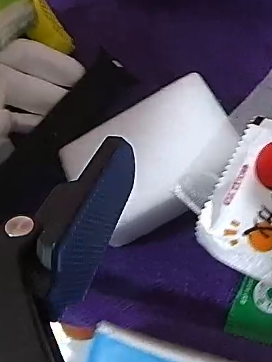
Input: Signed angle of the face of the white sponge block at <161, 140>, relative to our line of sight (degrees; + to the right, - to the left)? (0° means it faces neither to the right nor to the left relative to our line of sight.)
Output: -22
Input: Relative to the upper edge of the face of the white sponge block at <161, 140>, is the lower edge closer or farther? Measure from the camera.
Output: Closer.
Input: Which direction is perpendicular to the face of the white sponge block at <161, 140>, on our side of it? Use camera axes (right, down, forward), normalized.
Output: (-0.41, -0.29, -0.87)
